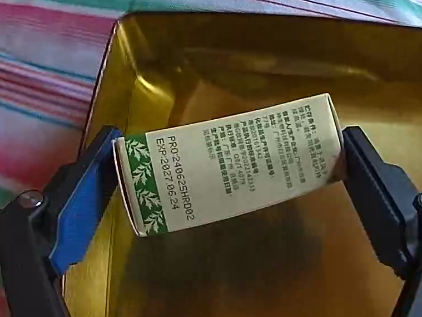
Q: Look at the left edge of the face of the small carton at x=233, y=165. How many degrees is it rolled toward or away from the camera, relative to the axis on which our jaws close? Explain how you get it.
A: Normal (right, down, forward): x=0.03, y=0.02, z=-1.00
Line between the fingertips: x=1.00, y=0.01, z=-0.04
Result: 4 deg toward
